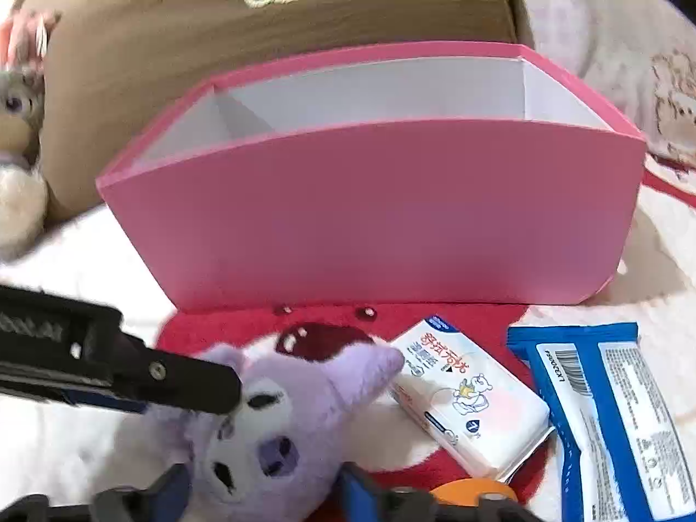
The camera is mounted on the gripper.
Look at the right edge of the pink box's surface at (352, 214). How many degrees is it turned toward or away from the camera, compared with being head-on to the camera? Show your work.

Normal (right, down, forward): (-0.08, 0.65, -0.75)
Result: toward the camera by 4 degrees

